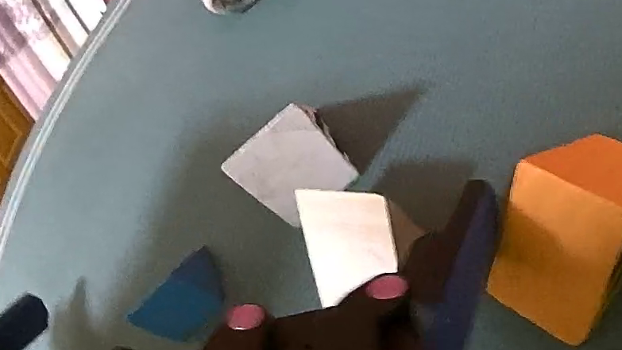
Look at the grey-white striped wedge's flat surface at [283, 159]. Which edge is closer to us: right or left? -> left
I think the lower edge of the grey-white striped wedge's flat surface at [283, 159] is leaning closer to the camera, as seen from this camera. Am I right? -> nope
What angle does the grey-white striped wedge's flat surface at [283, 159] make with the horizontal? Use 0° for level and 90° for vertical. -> 87°
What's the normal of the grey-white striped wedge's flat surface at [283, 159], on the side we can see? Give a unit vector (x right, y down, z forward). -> (0.32, 0.62, -0.72)
